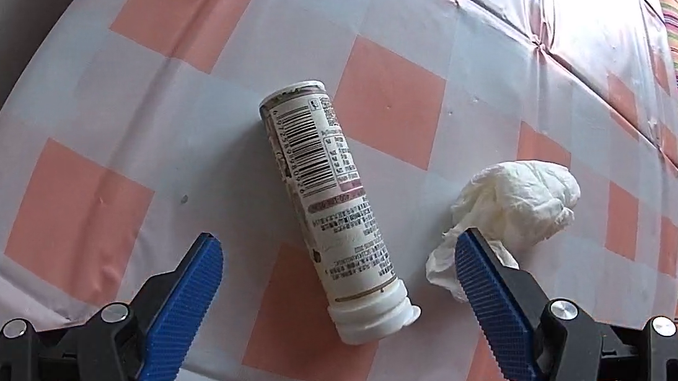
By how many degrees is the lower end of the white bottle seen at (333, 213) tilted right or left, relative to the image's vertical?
21° right
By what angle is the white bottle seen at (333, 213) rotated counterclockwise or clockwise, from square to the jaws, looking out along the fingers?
24° counterclockwise
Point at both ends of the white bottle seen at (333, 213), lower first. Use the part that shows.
(383, 338) and (286, 87)
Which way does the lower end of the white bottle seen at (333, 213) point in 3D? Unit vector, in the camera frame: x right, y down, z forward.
x=0.36, y=0.93, z=-0.04
